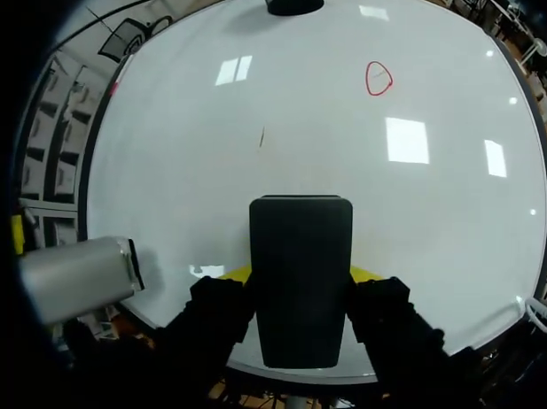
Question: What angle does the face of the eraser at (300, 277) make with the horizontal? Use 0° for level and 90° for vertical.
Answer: 7°

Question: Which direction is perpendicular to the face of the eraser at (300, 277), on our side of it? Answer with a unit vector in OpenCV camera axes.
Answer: [-0.15, 0.00, -0.99]

